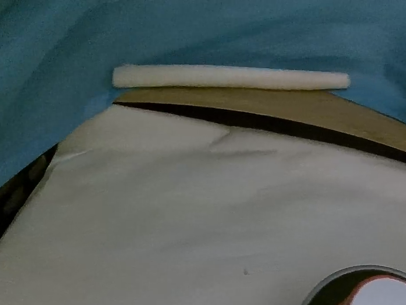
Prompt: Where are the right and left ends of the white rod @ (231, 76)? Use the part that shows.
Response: (349, 89) and (112, 81)

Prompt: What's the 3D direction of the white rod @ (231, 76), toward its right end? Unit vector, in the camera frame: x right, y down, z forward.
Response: x=0.98, y=-0.04, z=0.18

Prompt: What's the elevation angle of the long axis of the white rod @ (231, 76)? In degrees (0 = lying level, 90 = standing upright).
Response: 1°

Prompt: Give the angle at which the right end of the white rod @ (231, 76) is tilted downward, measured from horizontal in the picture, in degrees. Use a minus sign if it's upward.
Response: 2

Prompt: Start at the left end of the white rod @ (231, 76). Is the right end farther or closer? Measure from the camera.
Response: farther

